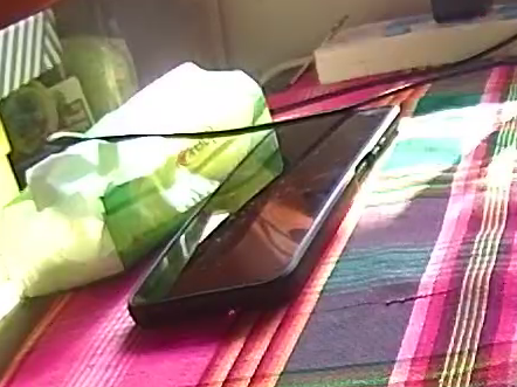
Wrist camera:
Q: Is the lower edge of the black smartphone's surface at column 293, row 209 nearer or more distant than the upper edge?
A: nearer
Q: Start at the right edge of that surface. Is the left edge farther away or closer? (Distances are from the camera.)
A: farther away
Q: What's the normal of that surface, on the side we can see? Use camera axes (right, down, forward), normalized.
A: (-0.54, -0.81, -0.24)
